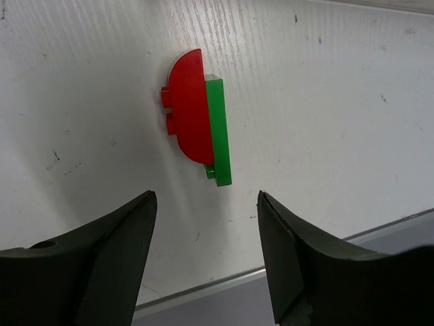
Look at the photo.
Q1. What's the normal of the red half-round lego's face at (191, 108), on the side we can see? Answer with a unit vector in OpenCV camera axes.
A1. [0.13, 0.41, -0.90]

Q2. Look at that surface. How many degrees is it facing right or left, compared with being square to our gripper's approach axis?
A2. Right by 9°.

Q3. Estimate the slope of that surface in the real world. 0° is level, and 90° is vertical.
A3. 3°.

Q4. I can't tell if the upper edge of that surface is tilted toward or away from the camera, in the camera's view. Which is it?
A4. Toward.

